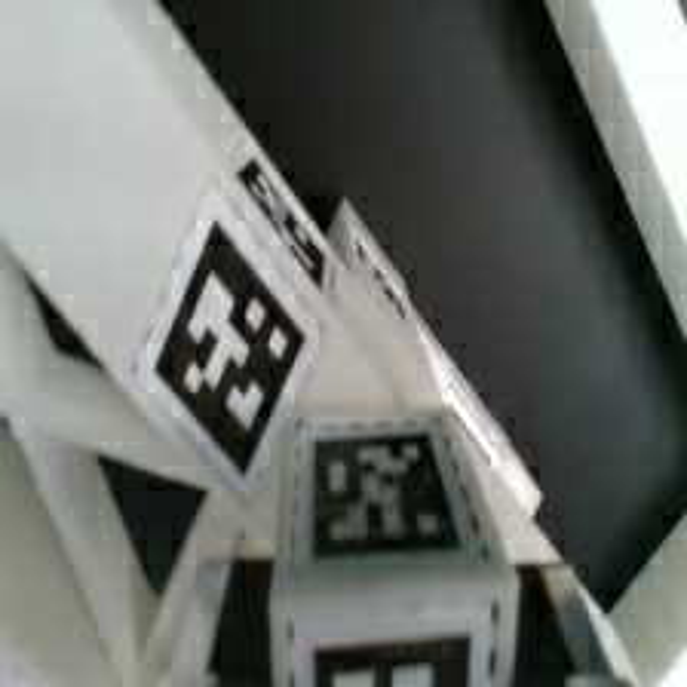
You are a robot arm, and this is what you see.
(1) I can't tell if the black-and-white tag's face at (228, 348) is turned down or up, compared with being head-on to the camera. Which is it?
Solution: Down
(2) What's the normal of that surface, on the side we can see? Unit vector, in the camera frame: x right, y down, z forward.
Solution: (0.05, 0.30, -0.95)
